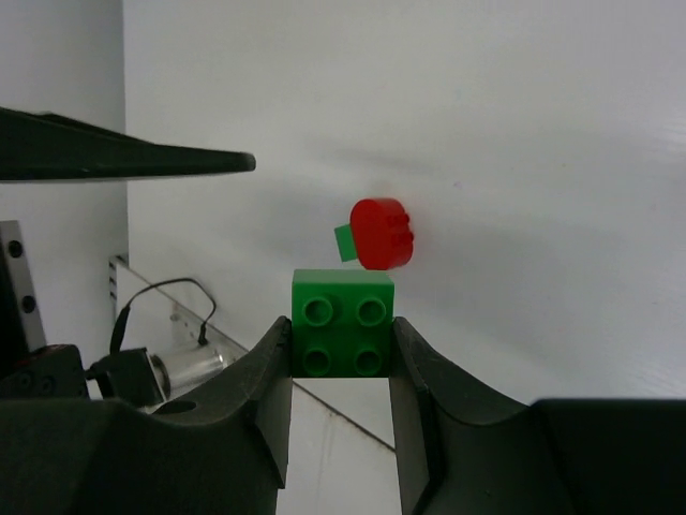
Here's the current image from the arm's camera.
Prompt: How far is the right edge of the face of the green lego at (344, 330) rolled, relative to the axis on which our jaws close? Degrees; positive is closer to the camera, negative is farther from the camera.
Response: -4

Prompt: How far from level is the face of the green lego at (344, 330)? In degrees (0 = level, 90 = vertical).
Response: 44°

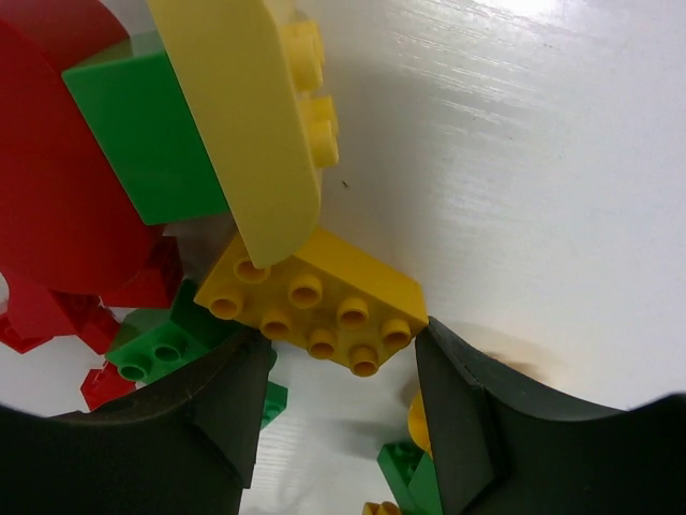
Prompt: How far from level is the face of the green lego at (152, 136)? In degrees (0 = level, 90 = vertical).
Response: 2°

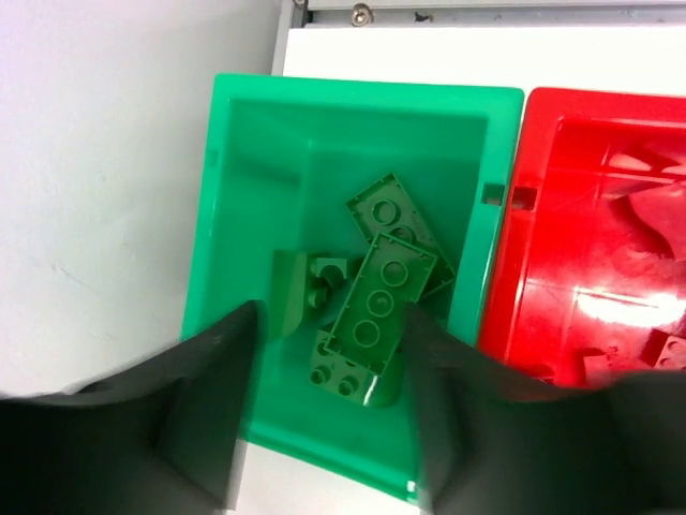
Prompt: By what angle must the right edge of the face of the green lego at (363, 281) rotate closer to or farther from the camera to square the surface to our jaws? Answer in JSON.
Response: {"turn": "farther", "degrees": 21}

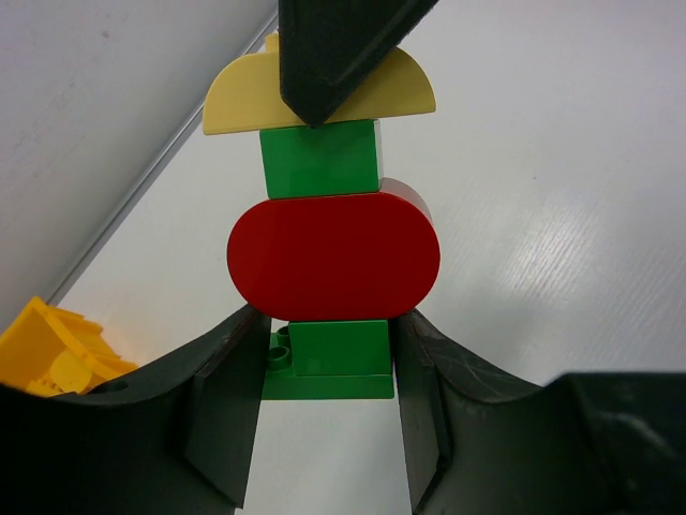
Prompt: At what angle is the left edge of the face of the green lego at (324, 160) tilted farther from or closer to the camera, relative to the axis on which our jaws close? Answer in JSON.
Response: {"direction": "farther", "degrees": 6}

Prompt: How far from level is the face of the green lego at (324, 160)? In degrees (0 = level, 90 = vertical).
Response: 42°

